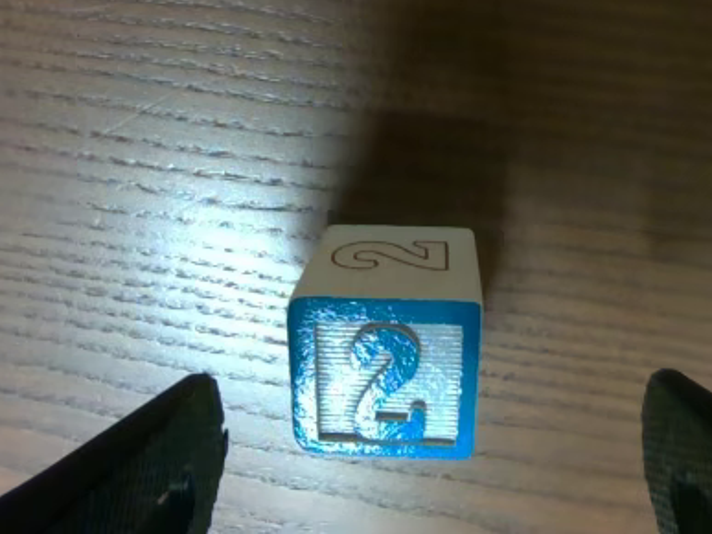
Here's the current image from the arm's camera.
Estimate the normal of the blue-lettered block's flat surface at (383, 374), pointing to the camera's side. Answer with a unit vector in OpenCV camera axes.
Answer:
(-0.15, 0.41, -0.90)
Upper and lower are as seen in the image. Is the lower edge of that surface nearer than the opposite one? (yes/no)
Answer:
No.
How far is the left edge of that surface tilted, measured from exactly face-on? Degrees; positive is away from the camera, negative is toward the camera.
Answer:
7
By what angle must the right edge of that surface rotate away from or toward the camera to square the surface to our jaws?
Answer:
Turn it 2° away from the camera.
